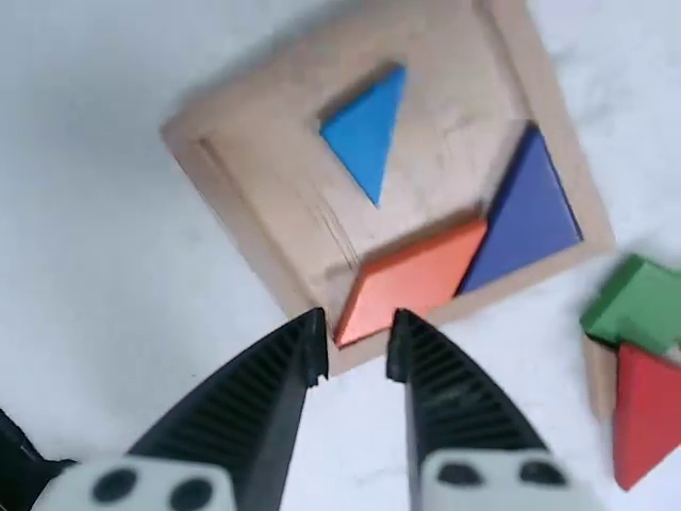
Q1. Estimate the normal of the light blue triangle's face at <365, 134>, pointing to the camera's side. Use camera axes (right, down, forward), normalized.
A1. [0.06, 0.43, -0.90]

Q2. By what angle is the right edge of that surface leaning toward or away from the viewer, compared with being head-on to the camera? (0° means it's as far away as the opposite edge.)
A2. 6 deg away

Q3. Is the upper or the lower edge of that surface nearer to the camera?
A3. upper

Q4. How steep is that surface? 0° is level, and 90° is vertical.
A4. 5 deg

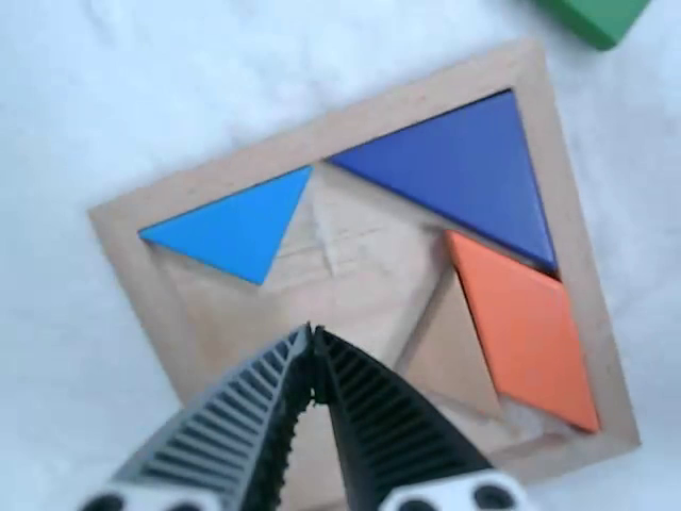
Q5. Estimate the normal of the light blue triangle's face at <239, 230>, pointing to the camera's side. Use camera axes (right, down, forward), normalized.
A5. [0.02, 0.18, -0.98]

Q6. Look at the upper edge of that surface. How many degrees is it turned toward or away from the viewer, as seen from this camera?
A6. 7 deg toward

